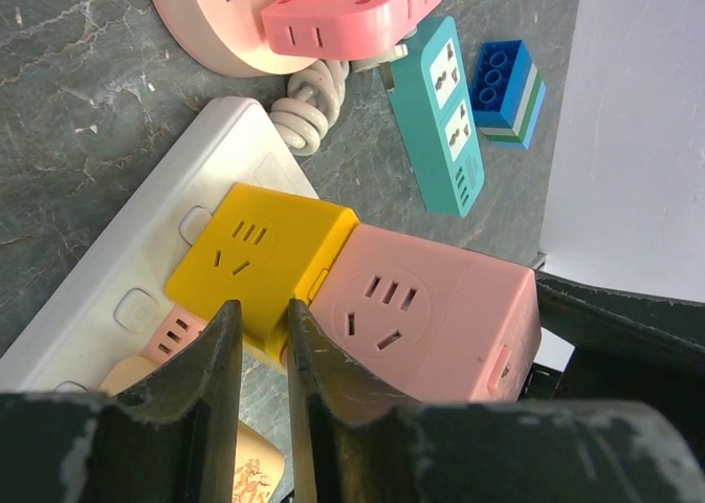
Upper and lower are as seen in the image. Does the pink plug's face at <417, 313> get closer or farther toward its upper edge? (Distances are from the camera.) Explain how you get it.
Normal (right, down, forward): x=-0.29, y=-0.44, z=-0.85
Result: farther
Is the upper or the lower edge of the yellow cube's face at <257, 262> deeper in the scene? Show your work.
Normal (right, down, forward): x=-0.37, y=-0.46, z=-0.81
Result: the upper edge
